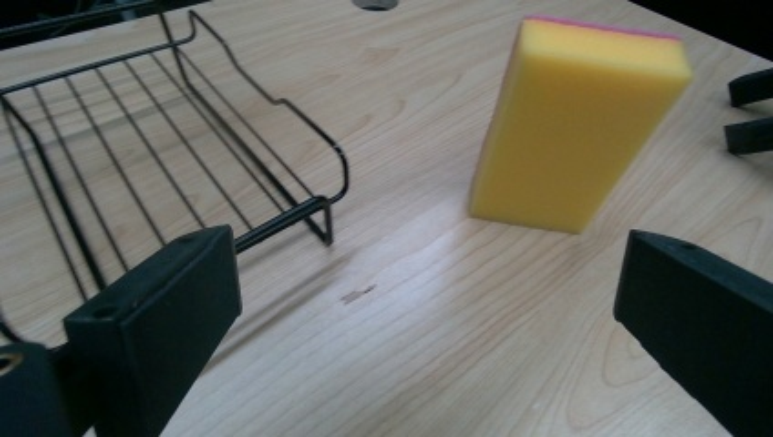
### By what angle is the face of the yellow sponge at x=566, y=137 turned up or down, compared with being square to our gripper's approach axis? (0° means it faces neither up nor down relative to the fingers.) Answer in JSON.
{"direction": "down", "degrees": 33}

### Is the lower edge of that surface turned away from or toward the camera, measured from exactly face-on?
away

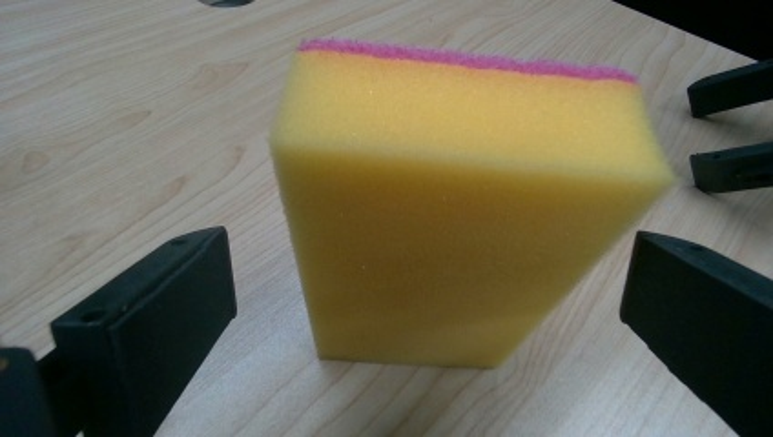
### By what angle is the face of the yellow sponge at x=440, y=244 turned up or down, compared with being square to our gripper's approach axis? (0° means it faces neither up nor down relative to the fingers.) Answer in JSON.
{"direction": "down", "degrees": 35}

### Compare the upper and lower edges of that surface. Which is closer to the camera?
upper

